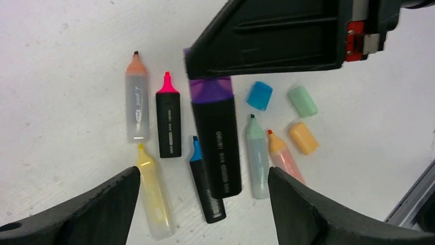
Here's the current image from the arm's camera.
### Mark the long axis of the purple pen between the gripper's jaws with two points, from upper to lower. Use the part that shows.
(x=210, y=77) and (x=226, y=197)

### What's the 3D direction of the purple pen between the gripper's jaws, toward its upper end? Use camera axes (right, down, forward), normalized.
[-0.12, -0.93, -0.36]

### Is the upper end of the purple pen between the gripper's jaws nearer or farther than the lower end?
nearer

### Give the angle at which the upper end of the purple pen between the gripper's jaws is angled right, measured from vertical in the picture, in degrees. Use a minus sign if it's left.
-8

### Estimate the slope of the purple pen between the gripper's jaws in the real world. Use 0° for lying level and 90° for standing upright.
27°

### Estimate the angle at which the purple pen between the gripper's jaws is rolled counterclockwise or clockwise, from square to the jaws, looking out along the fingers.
8° counterclockwise

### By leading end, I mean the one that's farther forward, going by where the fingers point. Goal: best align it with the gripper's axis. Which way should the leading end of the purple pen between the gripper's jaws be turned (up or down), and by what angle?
turn it 64° down

